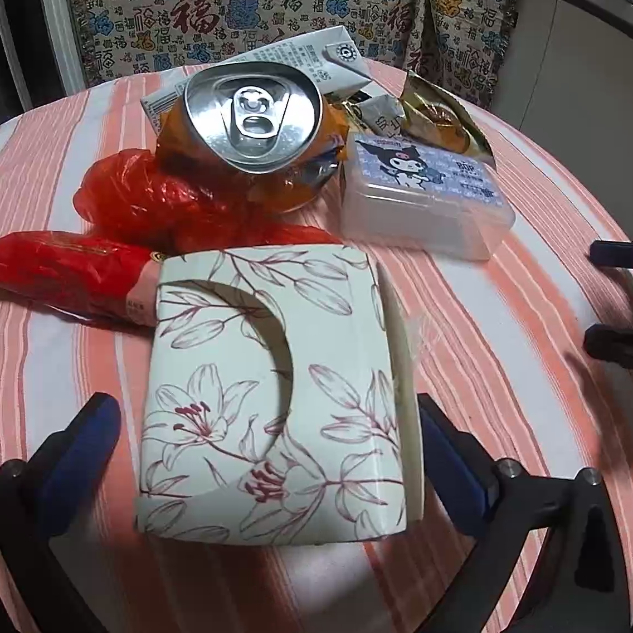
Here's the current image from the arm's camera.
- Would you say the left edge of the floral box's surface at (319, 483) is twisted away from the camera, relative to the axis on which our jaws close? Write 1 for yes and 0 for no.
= 1
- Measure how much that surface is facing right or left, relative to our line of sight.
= Left by 1 degree
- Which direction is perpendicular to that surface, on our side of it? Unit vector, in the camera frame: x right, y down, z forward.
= x=-0.05, y=-0.44, z=-0.90
